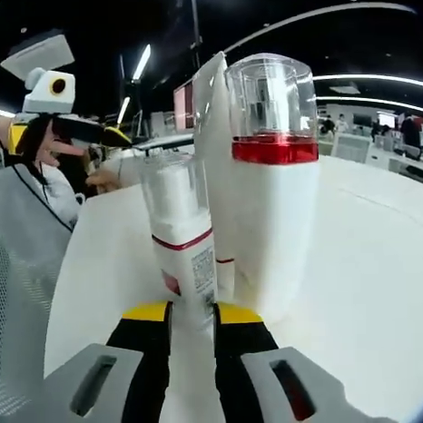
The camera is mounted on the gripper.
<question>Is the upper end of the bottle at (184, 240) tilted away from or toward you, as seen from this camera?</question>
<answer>Toward</answer>
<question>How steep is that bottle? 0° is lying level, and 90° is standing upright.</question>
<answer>85°</answer>
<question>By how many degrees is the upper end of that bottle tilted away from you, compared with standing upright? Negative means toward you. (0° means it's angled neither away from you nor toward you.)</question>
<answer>5</answer>
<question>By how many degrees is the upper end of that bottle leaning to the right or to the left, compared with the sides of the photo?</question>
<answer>Left by 10°</answer>
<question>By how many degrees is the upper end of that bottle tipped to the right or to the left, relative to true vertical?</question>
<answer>0°</answer>
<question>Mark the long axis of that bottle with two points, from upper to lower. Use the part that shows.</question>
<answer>(170, 152) and (199, 327)</answer>
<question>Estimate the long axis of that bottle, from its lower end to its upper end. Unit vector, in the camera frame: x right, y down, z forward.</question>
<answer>x=-0.10, y=-0.94, z=-0.31</answer>
